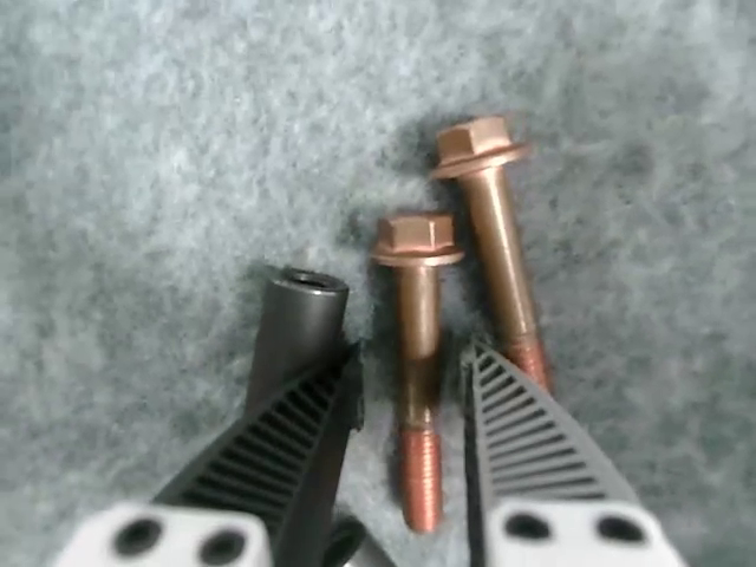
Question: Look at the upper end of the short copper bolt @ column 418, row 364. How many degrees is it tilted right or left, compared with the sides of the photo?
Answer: left by 1 deg

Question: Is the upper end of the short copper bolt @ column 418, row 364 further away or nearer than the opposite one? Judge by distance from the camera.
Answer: nearer

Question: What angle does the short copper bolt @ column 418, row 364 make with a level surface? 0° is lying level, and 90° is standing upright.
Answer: 6 deg

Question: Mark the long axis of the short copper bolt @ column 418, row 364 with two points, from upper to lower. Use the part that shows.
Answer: column 416, row 213 and column 420, row 531

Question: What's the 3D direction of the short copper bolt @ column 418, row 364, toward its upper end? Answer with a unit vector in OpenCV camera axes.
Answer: [-0.03, -0.98, -0.22]

